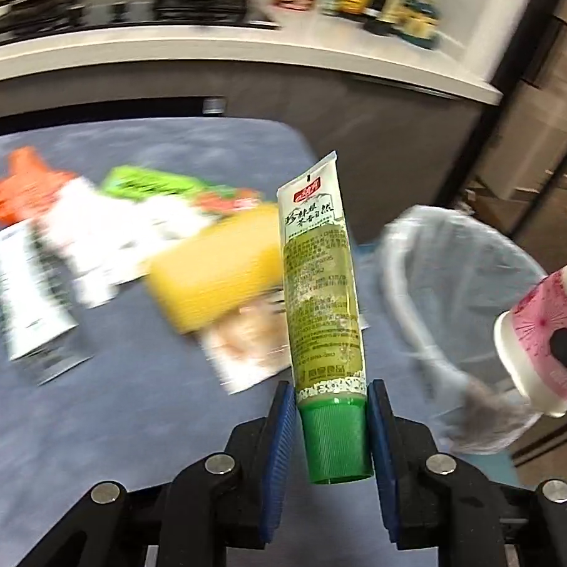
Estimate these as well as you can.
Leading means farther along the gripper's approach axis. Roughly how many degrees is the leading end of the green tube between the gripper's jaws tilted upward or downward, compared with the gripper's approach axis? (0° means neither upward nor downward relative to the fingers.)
48 degrees up.
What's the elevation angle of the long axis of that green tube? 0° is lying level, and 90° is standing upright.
11 degrees.
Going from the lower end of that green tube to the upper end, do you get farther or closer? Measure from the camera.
Farther.
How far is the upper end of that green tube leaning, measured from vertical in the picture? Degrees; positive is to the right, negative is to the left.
-7
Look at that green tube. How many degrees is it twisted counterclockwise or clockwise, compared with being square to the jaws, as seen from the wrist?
9 degrees CCW.
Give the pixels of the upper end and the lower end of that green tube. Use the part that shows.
[303, 155] and [343, 483]
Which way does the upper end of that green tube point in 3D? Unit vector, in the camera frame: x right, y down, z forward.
x=-0.06, y=-0.88, z=0.47
